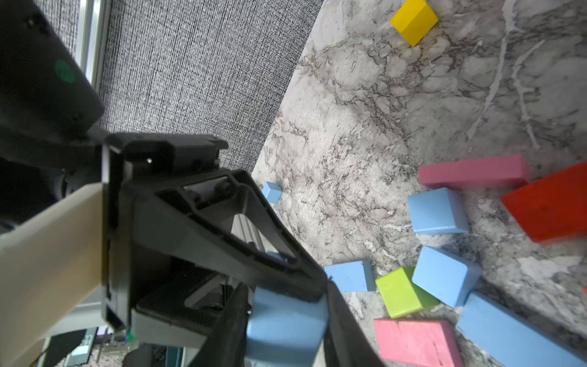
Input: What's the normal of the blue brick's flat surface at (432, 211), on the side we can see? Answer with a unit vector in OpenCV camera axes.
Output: (-0.83, -0.13, -0.54)
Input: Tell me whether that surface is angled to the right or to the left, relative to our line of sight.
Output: Left.
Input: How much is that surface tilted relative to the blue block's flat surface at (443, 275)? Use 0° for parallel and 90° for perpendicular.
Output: 4 deg.
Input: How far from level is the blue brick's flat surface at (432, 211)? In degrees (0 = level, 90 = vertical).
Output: 5 deg.
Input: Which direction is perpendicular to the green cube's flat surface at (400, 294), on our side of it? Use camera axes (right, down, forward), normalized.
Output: (-0.82, -0.18, -0.55)
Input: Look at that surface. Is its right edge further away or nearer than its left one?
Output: Nearer.
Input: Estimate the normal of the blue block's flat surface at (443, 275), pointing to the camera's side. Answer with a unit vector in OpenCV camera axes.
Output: (-0.82, -0.19, -0.54)
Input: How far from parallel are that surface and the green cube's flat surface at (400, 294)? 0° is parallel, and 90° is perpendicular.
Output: 1 deg.
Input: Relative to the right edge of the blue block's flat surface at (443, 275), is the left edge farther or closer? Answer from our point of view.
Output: Farther.
